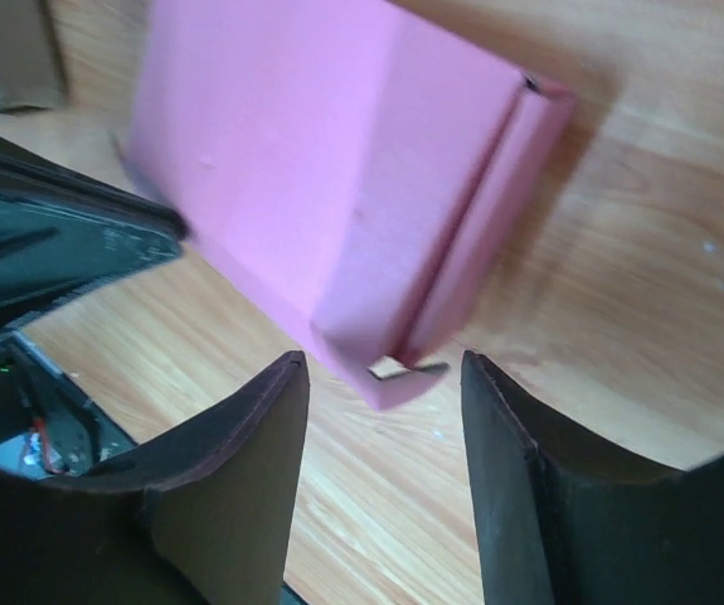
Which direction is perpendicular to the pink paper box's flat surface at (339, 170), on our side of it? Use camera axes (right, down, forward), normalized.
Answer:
(-0.59, 0.19, -0.79)
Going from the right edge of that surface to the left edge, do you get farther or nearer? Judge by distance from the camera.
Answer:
farther
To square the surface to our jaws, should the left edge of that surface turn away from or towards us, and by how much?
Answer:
turn it towards us by 33°
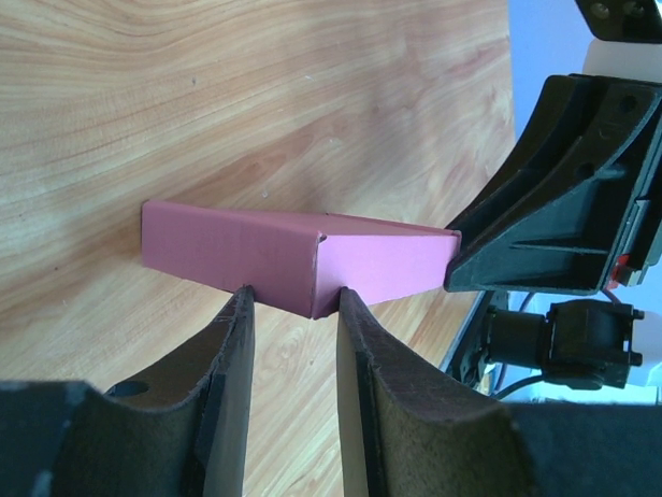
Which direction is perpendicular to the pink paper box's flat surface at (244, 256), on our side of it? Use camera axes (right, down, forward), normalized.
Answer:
(-0.51, 0.09, -0.86)
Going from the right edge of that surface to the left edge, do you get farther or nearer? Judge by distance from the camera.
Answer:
farther
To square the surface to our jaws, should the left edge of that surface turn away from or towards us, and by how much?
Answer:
turn it towards us by 35°
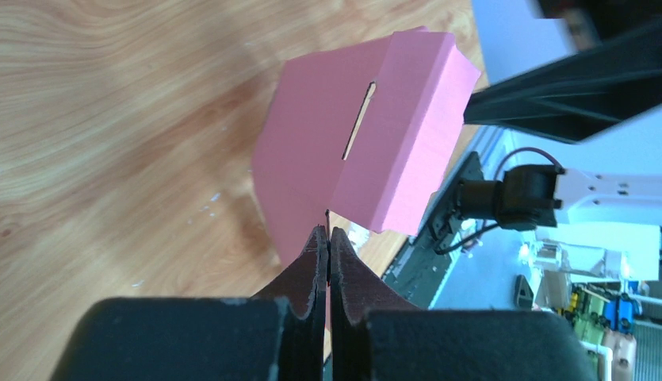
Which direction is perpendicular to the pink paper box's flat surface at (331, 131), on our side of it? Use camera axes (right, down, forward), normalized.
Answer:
(-0.82, -0.26, -0.51)
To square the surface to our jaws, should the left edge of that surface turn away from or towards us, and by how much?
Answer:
turn it towards us by 56°
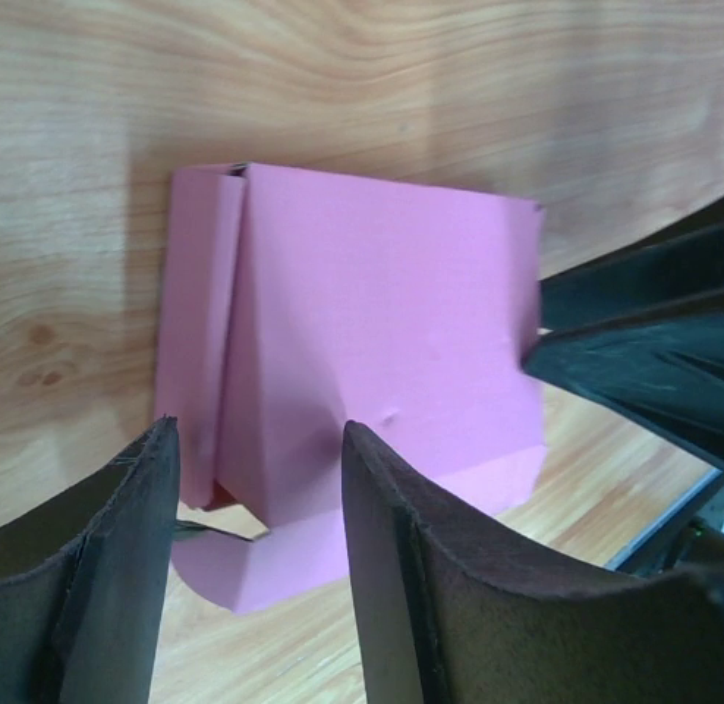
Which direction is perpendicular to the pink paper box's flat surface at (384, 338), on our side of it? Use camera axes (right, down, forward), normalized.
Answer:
(0.72, 0.04, -0.70)
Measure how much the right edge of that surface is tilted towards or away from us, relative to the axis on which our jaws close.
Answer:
away by 37°
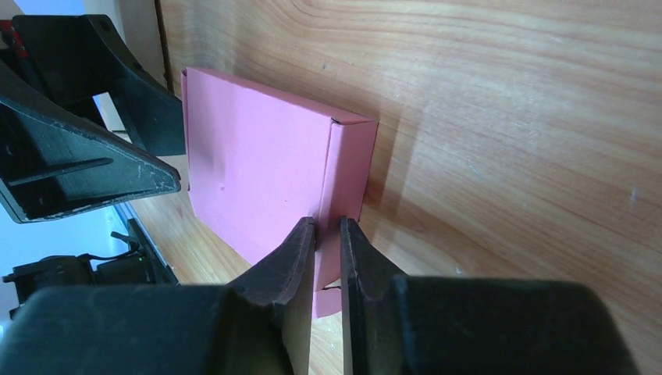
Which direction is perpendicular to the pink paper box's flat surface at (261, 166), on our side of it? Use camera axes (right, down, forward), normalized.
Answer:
(-0.68, 0.22, -0.70)
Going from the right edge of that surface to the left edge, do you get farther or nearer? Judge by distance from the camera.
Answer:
farther
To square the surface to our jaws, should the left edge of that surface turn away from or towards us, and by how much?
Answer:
turn it towards us by 43°
